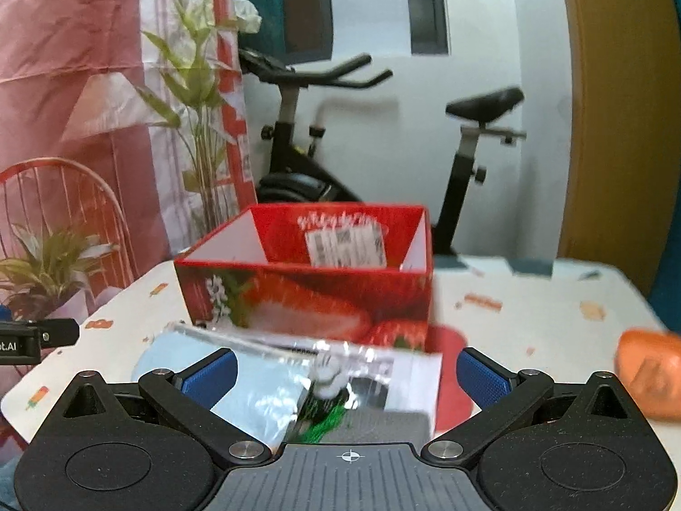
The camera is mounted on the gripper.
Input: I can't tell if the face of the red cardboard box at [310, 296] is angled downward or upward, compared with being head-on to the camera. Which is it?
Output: Downward
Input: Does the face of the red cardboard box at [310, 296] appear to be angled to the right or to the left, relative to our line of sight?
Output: To the left
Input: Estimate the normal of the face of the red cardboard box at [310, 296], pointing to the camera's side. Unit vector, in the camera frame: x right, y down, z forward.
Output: (-0.22, 0.41, -0.89)
